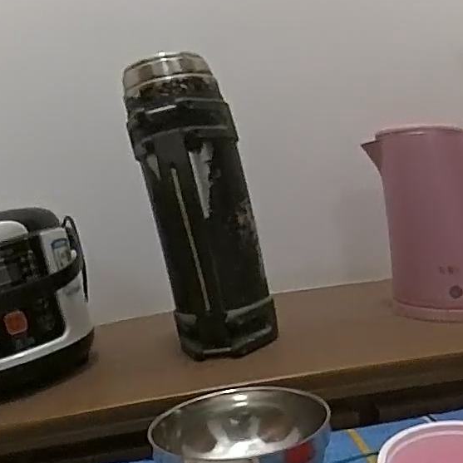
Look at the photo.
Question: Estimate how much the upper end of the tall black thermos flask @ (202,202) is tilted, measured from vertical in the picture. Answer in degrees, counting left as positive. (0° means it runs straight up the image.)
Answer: 13

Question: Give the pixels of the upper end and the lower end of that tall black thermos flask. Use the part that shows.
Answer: (163,52) and (232,357)

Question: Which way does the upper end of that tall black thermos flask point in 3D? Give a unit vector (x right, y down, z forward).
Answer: [-0.17, -0.98, -0.04]

